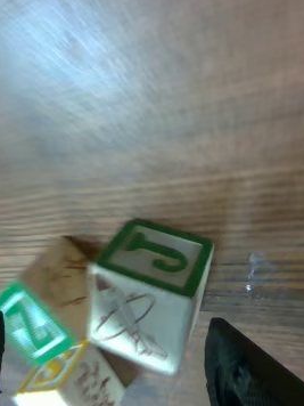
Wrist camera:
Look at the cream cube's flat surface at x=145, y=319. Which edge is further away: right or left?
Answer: The left edge.
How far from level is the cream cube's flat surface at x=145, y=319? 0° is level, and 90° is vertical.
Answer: 4°.
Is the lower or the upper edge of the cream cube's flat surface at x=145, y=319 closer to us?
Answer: The upper edge.
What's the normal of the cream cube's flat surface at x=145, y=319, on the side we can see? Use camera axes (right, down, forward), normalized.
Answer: [-0.32, 0.34, -0.89]
